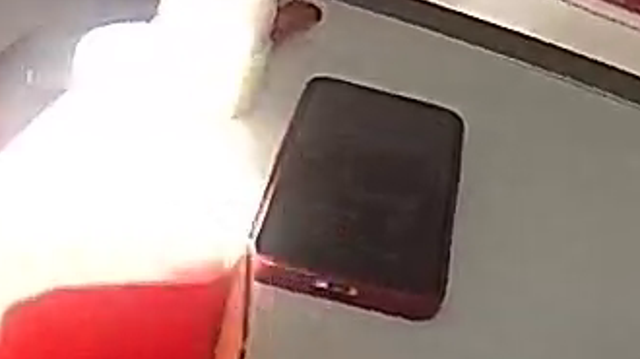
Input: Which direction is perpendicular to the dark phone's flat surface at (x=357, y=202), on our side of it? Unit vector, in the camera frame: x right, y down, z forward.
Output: [0.21, -0.84, -0.50]
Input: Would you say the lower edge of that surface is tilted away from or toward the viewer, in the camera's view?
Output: toward
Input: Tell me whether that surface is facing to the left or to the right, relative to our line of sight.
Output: right
